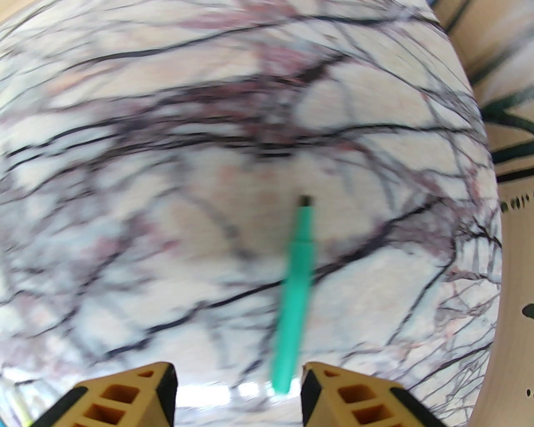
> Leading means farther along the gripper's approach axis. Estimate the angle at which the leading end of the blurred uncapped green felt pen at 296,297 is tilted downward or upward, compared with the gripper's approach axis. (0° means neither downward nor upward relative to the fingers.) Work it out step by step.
Ends: upper 308,195; lower 277,394
Axis, lower to upper (right, down, forward): (0.12, -0.98, 0.14)
Fingers: (-0.08, -0.45, 0.89)
Result: Upward by 56°
